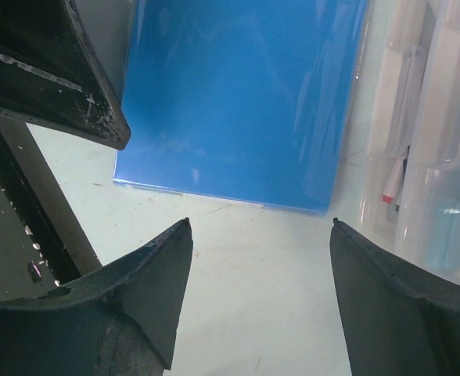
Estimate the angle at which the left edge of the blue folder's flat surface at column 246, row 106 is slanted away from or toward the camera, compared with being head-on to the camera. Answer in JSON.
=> {"direction": "toward", "degrees": 7}
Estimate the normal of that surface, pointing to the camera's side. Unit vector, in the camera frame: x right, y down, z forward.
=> [0.06, 0.14, -0.99]
